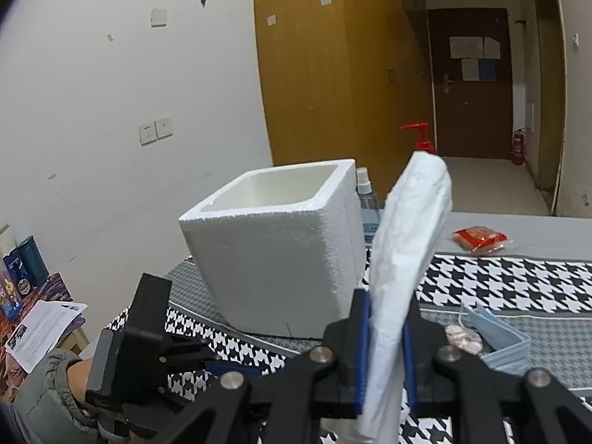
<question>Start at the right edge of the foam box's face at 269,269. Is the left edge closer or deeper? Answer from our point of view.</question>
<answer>deeper</answer>
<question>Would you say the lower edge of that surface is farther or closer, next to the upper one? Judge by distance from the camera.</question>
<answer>farther</answer>
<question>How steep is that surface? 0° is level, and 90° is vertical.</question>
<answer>89 degrees</answer>
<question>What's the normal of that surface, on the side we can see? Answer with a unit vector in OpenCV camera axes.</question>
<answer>[-0.32, 0.43, -0.84]</answer>
